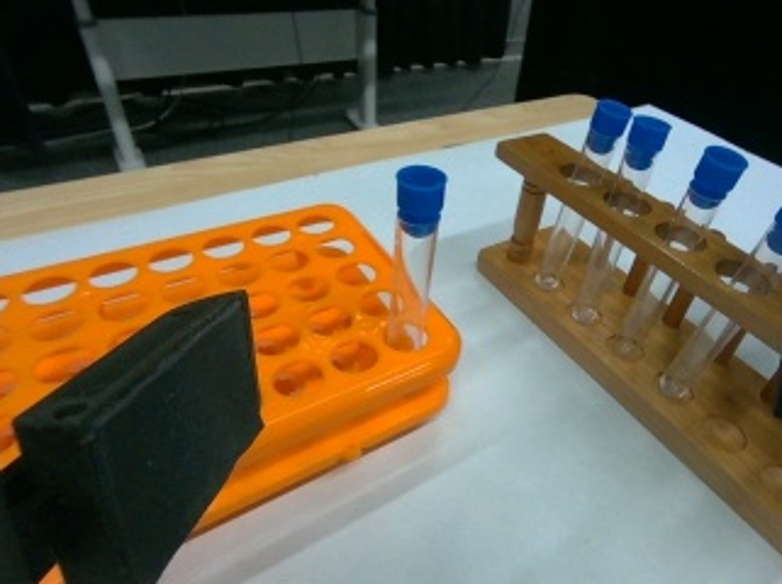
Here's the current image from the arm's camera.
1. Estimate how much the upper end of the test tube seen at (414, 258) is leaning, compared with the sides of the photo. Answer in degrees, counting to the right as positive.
7
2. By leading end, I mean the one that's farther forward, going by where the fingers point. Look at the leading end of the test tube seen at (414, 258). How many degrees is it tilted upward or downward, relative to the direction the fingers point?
66° down
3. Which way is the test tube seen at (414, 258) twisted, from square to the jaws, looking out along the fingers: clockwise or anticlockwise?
clockwise
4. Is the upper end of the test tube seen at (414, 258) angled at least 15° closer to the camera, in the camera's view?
yes
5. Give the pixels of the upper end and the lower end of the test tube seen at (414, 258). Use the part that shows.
(426, 166) and (402, 349)
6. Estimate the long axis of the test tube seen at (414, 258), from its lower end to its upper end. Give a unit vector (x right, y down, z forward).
(0.07, -0.74, -0.67)
